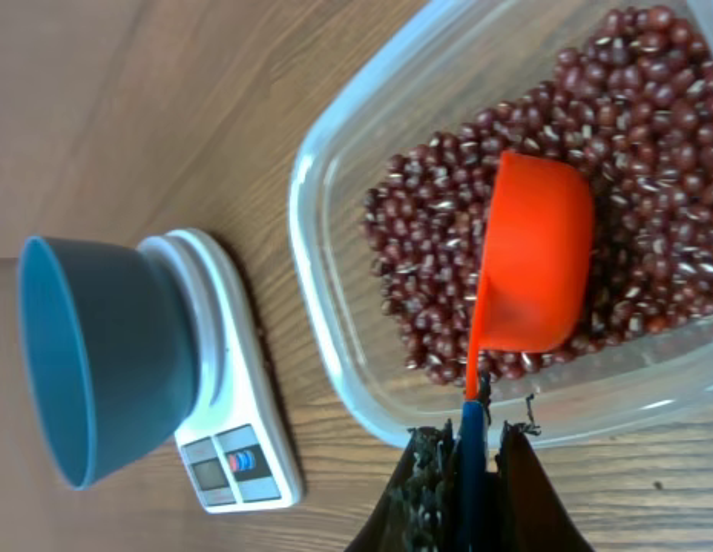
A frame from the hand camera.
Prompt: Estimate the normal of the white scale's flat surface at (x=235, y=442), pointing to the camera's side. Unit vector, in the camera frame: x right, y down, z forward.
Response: x=-0.74, y=0.22, z=-0.63

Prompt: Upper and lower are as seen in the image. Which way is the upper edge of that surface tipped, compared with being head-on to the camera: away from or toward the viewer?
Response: Toward.

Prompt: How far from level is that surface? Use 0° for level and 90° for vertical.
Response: 8°.

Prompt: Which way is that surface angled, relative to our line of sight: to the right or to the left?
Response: Left.

